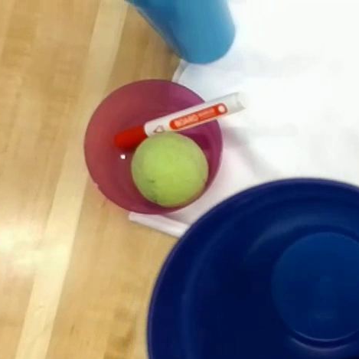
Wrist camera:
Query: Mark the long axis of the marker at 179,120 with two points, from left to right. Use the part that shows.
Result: 114,141 and 241,100
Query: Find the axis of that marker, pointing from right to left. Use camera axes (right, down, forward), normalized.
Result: [-0.74, 0.22, 0.63]
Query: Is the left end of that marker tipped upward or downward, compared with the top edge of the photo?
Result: down
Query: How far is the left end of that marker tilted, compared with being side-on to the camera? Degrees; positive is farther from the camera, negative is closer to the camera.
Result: 38
